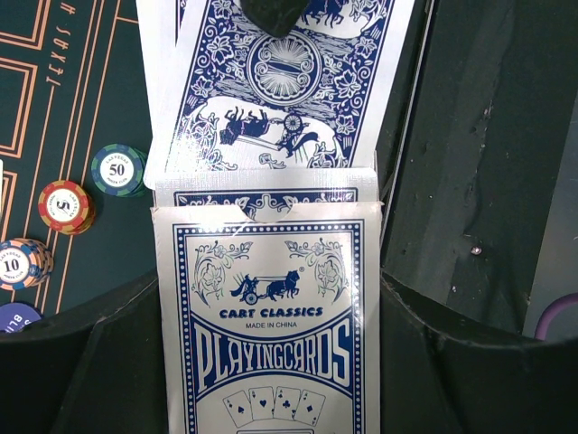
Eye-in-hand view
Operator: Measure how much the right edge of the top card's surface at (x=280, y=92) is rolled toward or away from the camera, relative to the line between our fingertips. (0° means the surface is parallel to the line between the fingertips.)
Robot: away by 1 degree
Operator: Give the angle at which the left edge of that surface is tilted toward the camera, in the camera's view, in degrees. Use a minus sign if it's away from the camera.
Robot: 0
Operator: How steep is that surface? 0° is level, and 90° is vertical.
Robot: 0 degrees
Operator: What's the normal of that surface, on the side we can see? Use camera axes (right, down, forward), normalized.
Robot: (0.02, 0.02, -1.00)
